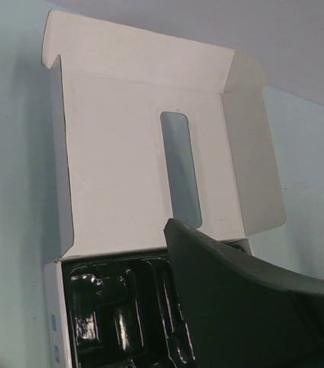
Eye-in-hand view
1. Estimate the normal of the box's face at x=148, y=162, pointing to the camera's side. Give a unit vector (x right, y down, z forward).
[0.61, -0.20, -0.77]
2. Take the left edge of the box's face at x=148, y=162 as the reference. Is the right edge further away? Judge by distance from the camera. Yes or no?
yes
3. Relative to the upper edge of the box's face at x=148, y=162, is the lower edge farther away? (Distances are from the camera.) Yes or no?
no
